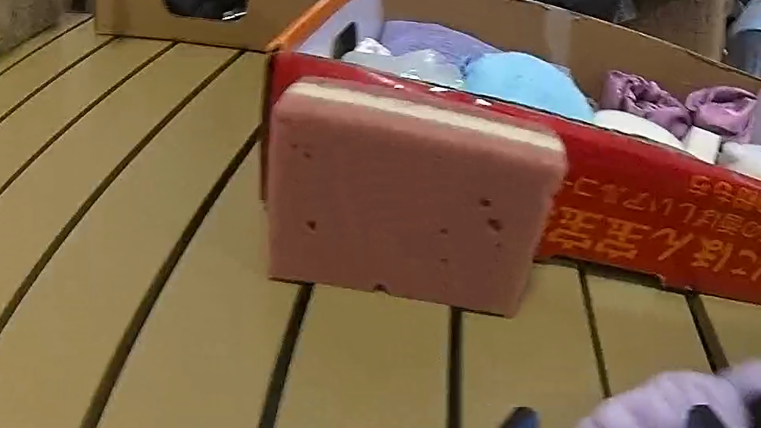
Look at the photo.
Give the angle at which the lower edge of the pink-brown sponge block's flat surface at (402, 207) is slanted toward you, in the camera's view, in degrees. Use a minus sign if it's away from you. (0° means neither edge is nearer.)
-29
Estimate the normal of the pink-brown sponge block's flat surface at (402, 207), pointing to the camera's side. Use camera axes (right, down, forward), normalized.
x=-0.07, y=0.49, z=-0.87
